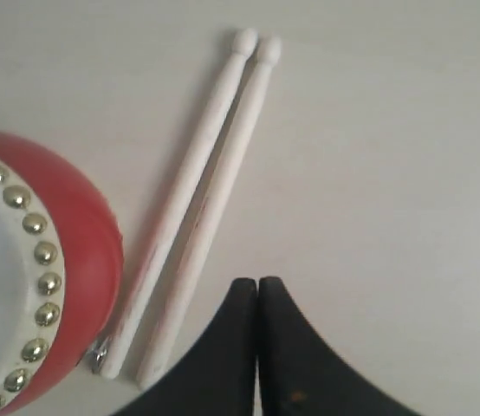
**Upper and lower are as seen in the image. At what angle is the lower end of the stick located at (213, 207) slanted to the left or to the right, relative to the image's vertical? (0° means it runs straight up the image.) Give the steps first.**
Ends: lower (145, 389); upper (275, 37)
Result: 20° left.

